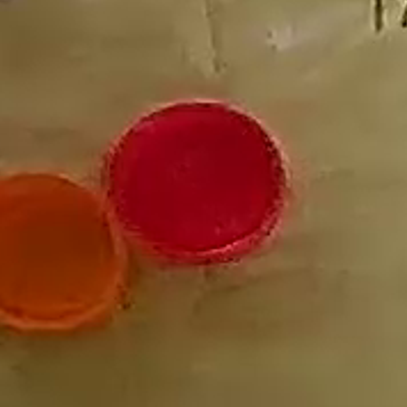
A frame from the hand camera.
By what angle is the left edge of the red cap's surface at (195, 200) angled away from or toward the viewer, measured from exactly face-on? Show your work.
Normal (right, down, forward): x=-0.15, y=-0.15, z=-0.98
Result: 9° away from the viewer
